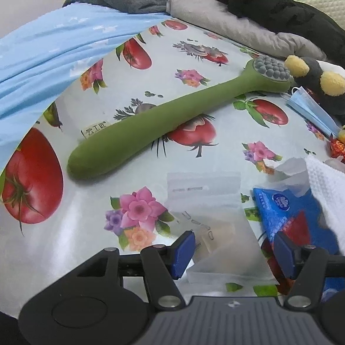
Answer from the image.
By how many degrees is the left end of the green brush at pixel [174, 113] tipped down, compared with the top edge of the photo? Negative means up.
27
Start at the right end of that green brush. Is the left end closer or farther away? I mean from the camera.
closer
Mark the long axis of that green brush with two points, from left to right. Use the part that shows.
[70, 176] and [287, 67]
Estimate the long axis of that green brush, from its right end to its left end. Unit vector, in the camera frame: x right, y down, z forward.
[-0.66, 0.52, -0.54]
